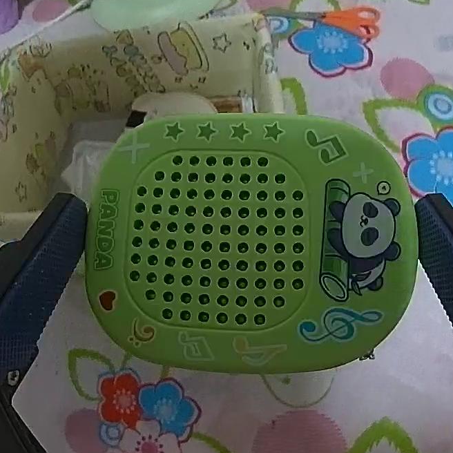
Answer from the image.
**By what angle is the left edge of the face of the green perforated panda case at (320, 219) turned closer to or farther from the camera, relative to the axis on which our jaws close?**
3 deg farther

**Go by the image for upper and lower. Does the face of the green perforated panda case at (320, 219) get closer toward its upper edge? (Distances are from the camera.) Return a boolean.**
false

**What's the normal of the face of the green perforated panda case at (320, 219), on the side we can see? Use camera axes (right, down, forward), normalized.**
x=-0.09, y=-0.15, z=-0.98

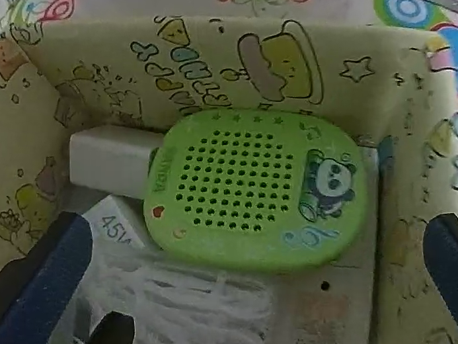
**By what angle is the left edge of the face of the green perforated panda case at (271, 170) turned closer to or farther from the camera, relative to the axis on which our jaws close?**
4 deg farther

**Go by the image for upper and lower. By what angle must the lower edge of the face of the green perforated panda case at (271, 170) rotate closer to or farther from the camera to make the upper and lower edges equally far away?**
turn it 28 deg farther from the camera

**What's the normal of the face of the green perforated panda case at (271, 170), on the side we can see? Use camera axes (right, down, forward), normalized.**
x=-0.11, y=-0.46, z=-0.88

